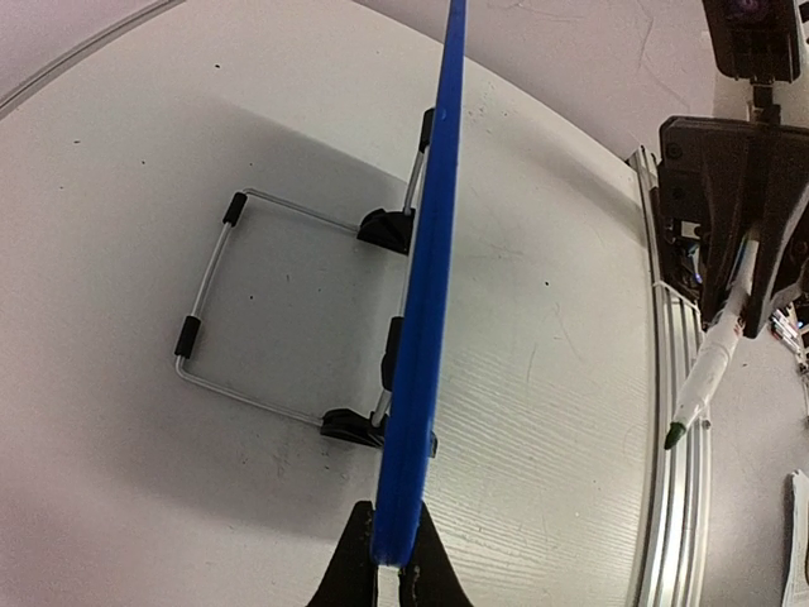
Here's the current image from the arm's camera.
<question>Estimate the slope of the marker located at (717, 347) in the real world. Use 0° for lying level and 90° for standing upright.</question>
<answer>12 deg</answer>
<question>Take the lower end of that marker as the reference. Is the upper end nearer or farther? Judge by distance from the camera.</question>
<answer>Farther</answer>
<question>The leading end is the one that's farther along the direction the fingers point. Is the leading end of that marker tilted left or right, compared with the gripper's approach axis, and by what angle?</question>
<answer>51 deg right</answer>
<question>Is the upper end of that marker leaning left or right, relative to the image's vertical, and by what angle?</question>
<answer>23 deg right</answer>
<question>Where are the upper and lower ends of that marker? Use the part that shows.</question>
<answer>(757, 239) and (666, 450)</answer>
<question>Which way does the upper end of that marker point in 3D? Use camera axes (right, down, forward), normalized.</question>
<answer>x=0.72, y=-0.57, z=0.40</answer>
